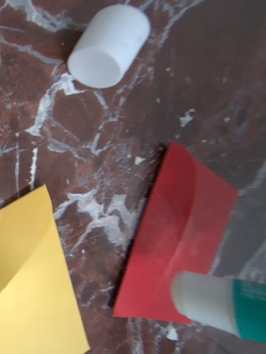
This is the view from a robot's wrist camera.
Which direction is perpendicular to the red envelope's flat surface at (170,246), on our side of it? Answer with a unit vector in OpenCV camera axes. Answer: (0.86, 0.18, -0.47)
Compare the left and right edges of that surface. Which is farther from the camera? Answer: right
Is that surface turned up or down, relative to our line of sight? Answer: down
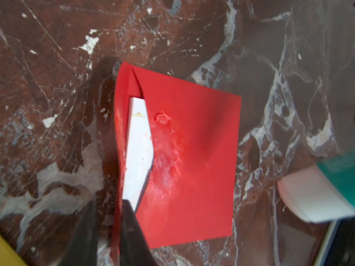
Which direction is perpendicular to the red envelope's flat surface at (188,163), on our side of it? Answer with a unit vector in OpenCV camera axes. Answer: (0.70, 0.06, -0.72)
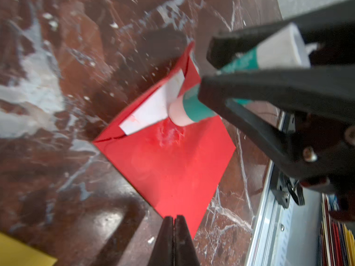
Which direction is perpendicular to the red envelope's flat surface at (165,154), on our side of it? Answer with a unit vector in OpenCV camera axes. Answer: (0.67, -0.04, -0.74)
